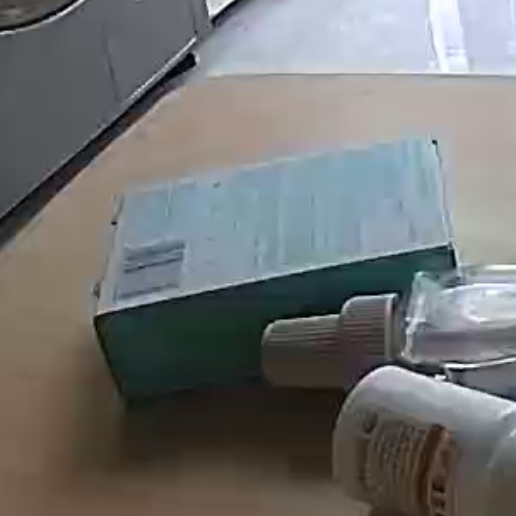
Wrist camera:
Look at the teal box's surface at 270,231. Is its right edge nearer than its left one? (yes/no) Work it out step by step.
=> Normal (right, down, forward): (-0.24, -0.82, -0.52)
Result: yes
